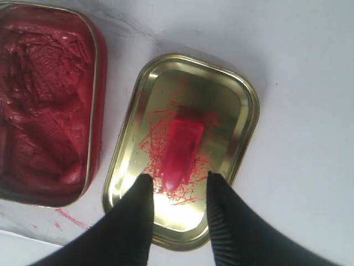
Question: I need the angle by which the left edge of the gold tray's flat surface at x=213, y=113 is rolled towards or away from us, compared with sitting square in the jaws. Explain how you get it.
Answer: Normal (right, down, forward): [-0.08, 0.20, -0.98]
Line between the fingertips: [1.00, 0.00, 0.00]
Result: Away by 4 deg.

